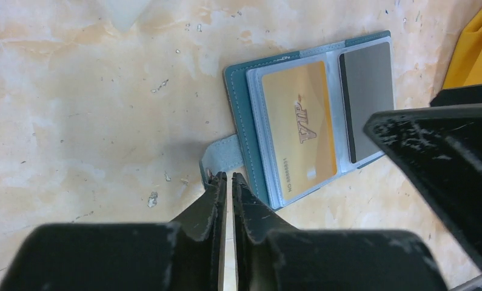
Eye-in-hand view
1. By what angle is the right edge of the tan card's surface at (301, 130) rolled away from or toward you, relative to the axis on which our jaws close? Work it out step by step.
Normal (right, down, forward): [0.50, 0.13, -0.86]
Line between the fingertips: [1.00, 0.00, 0.05]
Result: 28° away
